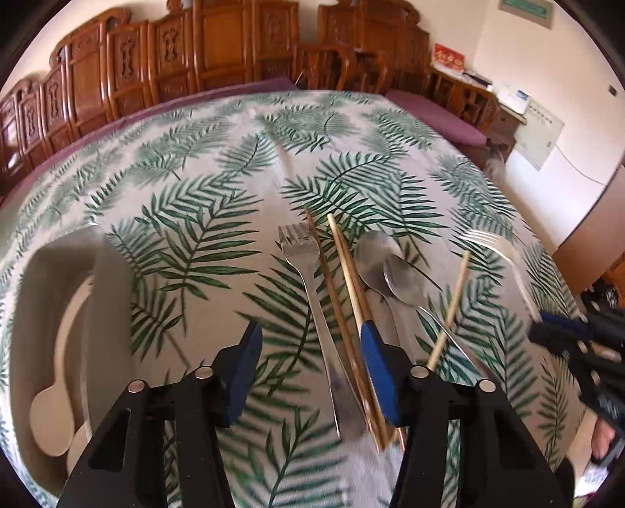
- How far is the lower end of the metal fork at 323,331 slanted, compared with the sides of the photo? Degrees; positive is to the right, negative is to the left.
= 16
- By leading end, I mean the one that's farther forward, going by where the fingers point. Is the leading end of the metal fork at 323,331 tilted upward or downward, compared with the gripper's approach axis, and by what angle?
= up by 42 deg
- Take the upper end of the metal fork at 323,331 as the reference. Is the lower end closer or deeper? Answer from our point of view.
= closer
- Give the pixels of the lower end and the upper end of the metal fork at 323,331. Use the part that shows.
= 355,438 and 293,222
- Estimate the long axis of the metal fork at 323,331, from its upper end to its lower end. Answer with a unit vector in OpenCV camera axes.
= [0.25, 0.80, -0.55]
